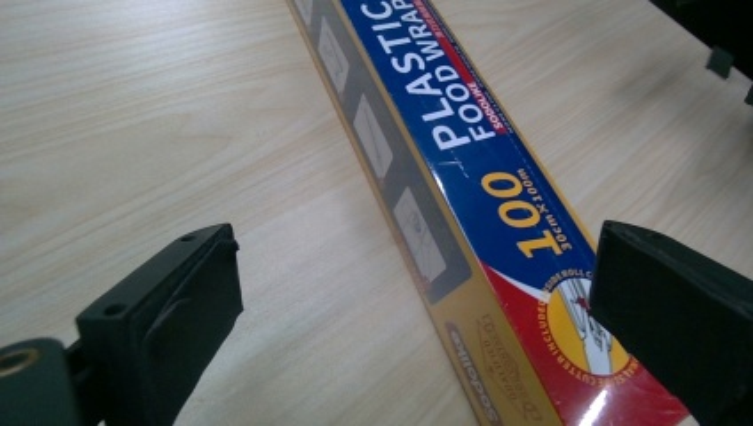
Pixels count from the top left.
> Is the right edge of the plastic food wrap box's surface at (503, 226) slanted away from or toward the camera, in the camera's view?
away
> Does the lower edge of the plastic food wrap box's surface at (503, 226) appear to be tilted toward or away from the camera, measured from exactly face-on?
toward
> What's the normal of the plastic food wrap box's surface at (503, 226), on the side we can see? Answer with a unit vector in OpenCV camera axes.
(0.15, -0.45, -0.88)
